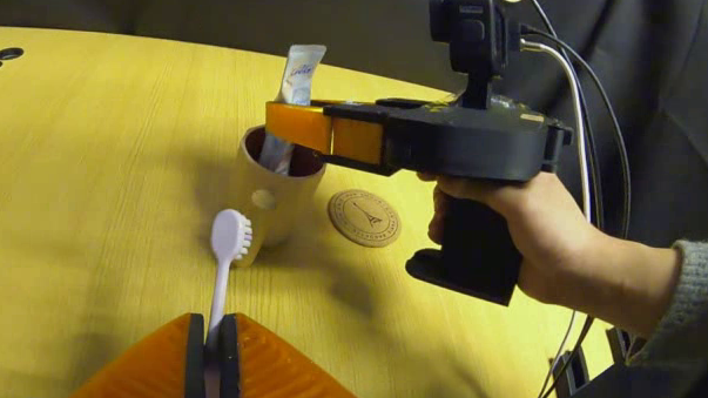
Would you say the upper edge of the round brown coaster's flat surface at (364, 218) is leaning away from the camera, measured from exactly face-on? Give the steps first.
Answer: Normal (right, down, forward): (0.43, -0.64, -0.63)
Result: yes
